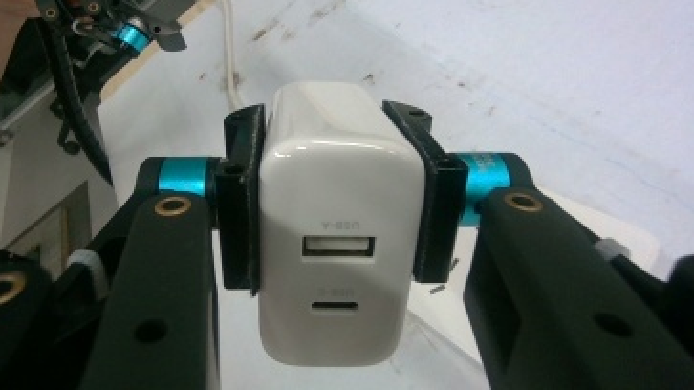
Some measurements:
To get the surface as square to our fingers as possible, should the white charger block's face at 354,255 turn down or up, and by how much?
Turn it 1 degree up.

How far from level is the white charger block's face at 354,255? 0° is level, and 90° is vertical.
60 degrees.

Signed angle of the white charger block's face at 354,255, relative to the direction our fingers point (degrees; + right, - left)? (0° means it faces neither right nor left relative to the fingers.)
0

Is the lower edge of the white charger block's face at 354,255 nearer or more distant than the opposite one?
More distant.

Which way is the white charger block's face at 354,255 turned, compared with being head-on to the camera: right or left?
Right.

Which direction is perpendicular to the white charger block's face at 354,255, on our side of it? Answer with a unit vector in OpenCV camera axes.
x=0.13, y=0.40, z=-0.91

